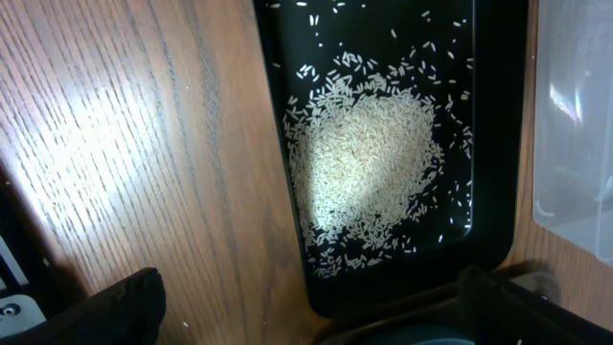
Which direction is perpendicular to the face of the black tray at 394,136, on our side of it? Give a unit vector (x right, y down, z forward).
(0.21, 0.28, -0.94)
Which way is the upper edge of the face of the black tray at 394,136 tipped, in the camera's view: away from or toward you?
toward me
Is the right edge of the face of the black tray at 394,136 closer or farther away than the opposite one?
farther away
